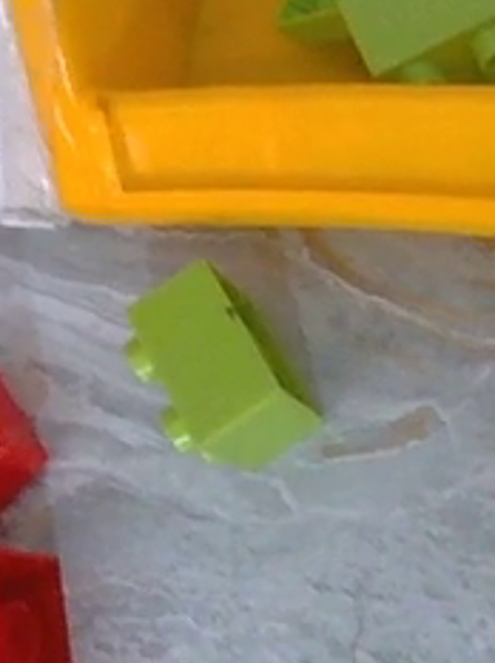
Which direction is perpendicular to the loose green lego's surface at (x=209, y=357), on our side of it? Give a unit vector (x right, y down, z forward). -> (-0.31, -0.25, -0.92)
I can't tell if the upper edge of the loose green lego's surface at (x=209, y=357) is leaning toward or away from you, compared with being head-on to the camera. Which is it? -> away from me
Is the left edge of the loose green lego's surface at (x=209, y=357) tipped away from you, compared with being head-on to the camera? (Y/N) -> Y
